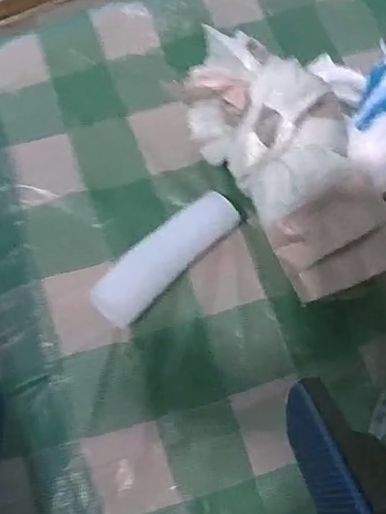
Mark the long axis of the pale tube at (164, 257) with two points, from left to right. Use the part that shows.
(101, 314) and (227, 199)
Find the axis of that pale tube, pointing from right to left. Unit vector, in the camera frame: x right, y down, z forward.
(-0.70, 0.65, -0.29)
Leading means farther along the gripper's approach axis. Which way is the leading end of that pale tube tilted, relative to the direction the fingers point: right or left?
Right
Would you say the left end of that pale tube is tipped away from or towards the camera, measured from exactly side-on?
Towards the camera
